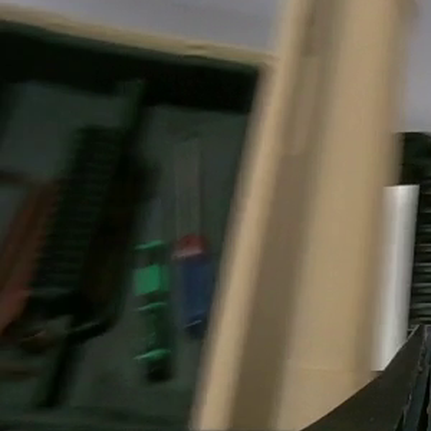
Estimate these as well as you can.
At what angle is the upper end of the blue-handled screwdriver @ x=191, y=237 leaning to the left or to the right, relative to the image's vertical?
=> 4° left
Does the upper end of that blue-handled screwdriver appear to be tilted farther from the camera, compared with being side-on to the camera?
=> yes
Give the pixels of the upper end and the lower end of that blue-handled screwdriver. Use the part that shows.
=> x=184, y=133 and x=198, y=338
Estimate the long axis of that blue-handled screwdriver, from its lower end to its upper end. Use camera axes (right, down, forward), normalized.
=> [-0.06, -0.87, 0.49]
